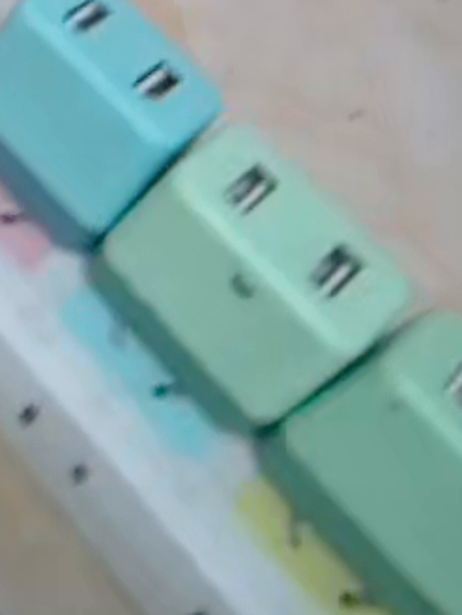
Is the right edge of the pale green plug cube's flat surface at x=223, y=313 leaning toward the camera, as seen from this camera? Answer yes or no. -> Yes.
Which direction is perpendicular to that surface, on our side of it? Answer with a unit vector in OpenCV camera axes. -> x=-0.53, y=0.53, z=-0.66
